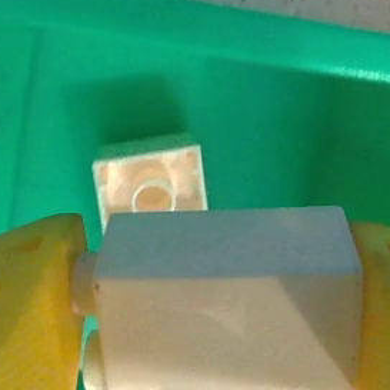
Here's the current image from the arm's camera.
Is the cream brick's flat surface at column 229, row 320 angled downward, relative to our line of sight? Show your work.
Normal (right, down, forward): [-0.03, 0.54, -0.84]
Result: yes

